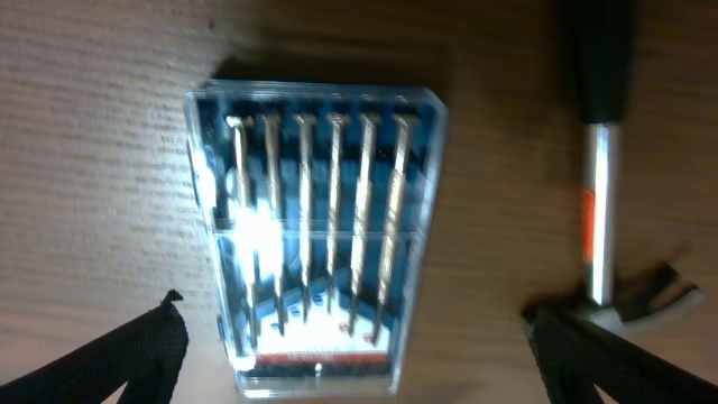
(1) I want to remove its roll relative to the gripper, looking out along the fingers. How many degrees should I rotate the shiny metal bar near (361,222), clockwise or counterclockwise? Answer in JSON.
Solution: {"turn": "CCW", "degrees": 3}
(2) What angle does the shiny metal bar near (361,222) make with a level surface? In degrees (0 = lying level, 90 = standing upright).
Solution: 3 deg.
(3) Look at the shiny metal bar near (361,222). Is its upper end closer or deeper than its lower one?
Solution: Closer.
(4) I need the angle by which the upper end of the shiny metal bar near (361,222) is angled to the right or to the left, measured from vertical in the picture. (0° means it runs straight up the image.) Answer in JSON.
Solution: {"direction": "right", "degrees": 5}
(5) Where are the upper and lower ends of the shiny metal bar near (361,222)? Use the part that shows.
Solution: (370,113) and (351,335)
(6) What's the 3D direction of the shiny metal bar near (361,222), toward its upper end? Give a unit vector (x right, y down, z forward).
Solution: (0.07, -0.84, -0.53)
